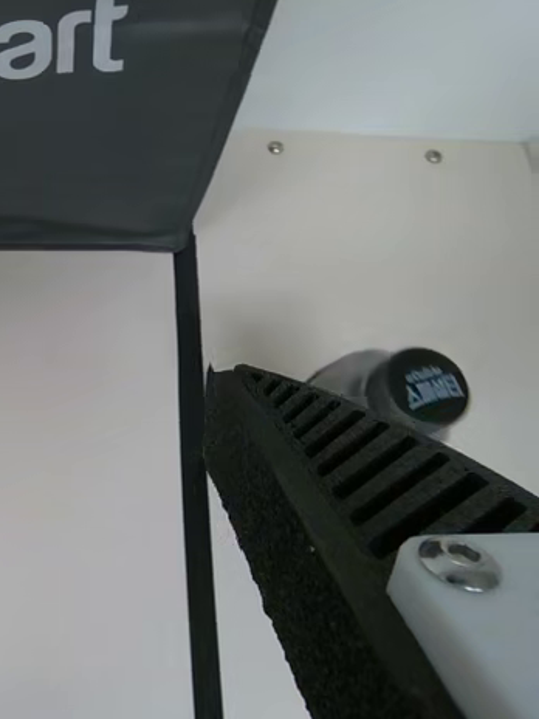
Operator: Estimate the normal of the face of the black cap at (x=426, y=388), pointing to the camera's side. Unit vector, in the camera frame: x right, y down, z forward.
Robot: (0.32, -0.38, -0.87)
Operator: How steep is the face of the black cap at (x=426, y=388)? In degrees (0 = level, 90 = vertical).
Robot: 1 deg.
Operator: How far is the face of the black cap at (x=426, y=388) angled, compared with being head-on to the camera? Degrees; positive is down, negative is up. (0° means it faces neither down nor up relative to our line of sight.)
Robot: -23
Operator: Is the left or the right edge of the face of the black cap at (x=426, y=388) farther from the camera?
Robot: The right edge.
